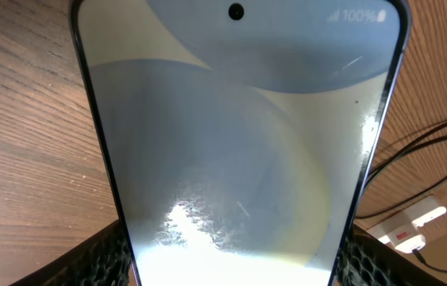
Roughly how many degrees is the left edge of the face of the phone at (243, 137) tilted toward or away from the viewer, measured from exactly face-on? away from the viewer by 1°
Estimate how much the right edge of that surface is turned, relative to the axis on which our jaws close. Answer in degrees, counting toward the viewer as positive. 1
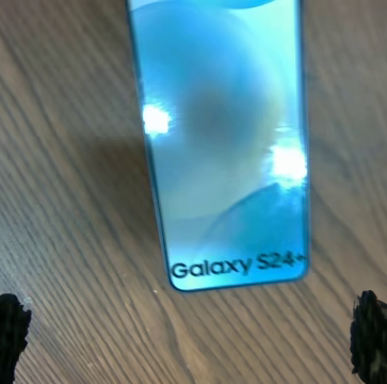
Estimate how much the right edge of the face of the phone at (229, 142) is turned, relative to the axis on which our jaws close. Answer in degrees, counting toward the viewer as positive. 0
